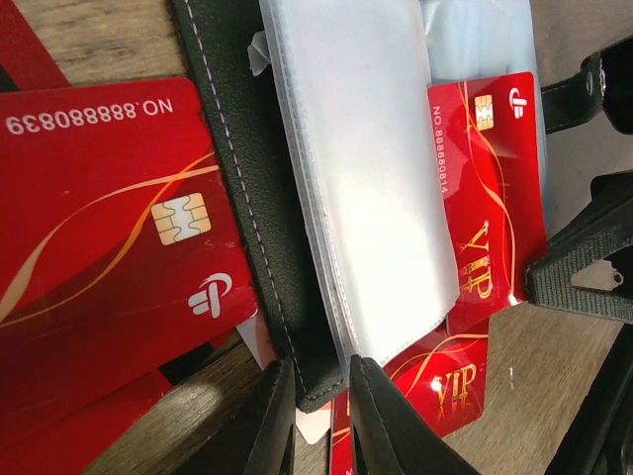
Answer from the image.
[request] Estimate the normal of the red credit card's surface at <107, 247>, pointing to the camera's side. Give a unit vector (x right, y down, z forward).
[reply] (0.62, 0.05, -0.78)
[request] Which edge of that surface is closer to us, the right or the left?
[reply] The left edge.
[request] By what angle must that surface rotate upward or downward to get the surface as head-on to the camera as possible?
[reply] Turn it upward by 4°.
